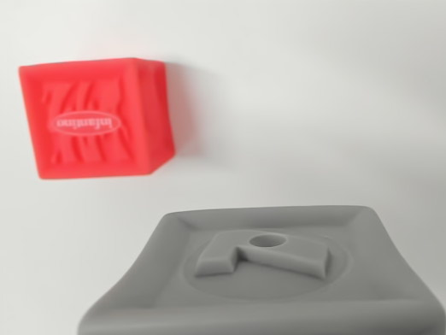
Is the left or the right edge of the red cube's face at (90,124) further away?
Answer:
The left edge.
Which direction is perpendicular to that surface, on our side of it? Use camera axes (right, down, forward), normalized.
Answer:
x=-0.16, y=0.16, z=-0.97
